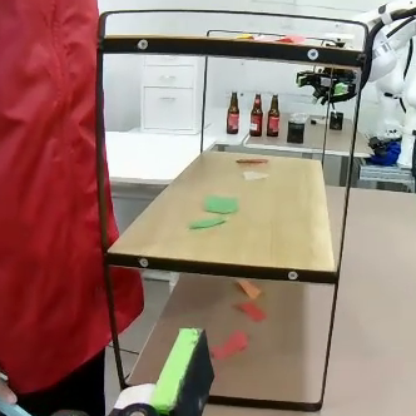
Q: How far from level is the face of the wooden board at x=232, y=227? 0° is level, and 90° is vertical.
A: 1 degree
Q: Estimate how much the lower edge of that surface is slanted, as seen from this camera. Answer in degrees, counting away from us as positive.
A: -67
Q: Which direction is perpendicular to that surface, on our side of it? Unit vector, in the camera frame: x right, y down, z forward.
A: (0.02, -0.94, -0.35)
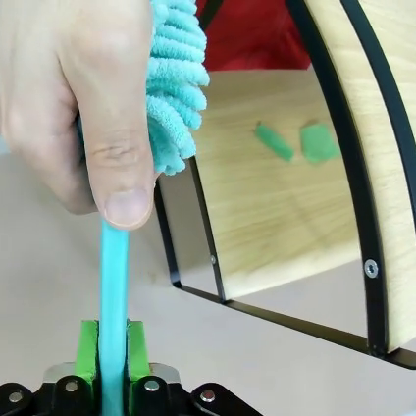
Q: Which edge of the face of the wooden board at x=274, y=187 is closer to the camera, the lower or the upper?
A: Lower
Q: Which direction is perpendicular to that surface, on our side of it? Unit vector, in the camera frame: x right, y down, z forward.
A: (0.36, -0.12, -0.93)
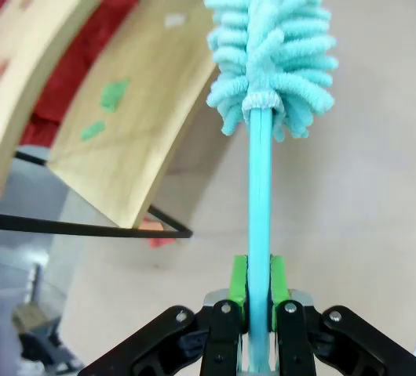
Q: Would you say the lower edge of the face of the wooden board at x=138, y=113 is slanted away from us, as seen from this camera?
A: No
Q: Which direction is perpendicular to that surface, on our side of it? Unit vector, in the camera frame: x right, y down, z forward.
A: (-0.37, -0.17, -0.91)
